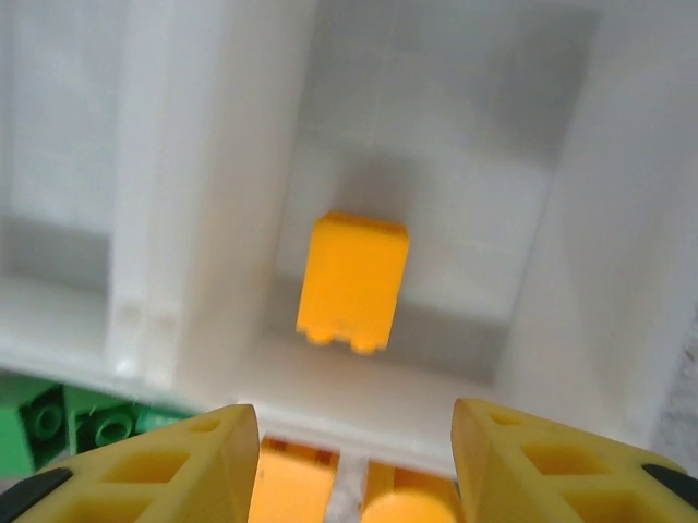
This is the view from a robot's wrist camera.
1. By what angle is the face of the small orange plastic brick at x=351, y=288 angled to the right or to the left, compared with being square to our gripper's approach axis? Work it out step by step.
Normal (right, down, forward): (-0.09, 0.26, -0.96)
Fingers: (0.00, -0.42, 0.91)
Result: Left by 5°
